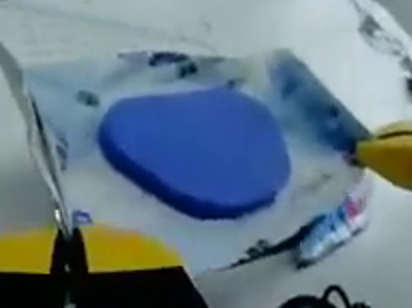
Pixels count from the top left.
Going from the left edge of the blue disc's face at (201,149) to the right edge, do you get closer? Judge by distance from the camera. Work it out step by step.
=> Normal (right, down, forward): (0.54, -0.62, -0.58)
Result: Nope
